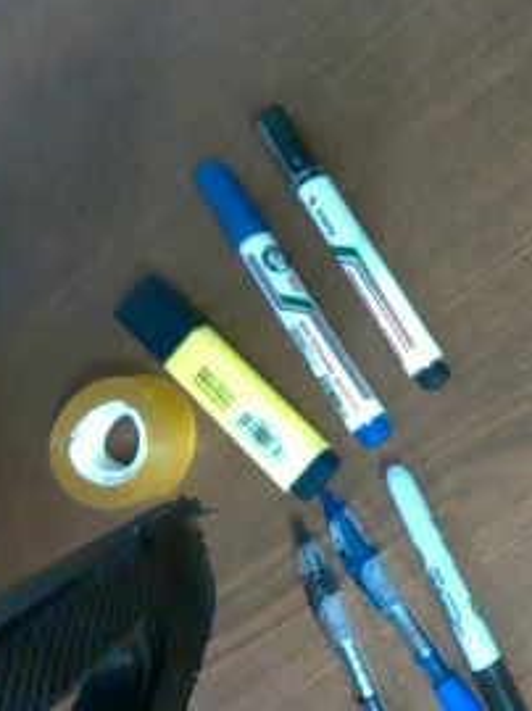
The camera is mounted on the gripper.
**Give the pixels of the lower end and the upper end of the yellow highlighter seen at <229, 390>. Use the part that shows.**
<324, 486> and <129, 289>

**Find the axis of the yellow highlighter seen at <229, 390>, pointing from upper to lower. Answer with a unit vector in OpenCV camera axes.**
x=0.65, y=0.68, z=-0.34

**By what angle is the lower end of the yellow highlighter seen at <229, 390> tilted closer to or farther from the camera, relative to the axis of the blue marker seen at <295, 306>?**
5 deg closer

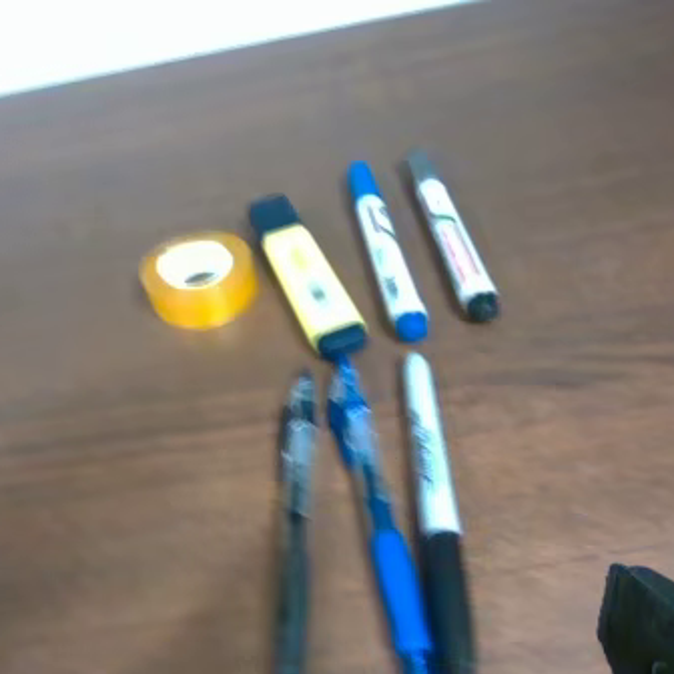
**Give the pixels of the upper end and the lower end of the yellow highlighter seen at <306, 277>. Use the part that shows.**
<263, 197> and <347, 355>

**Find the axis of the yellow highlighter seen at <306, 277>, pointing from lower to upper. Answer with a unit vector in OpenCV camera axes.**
x=-0.36, y=-0.68, z=0.64

